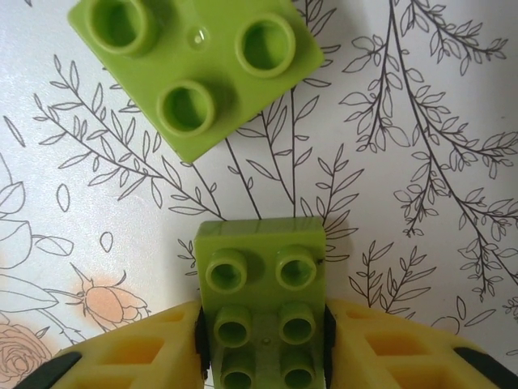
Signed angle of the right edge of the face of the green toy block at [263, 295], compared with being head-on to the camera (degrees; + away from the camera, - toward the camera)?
0

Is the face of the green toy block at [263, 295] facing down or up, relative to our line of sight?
Down.

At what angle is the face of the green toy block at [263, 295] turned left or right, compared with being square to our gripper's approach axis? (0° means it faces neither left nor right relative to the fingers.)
0°.

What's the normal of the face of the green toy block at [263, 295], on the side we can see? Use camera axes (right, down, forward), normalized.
x=-0.01, y=0.26, z=-0.97

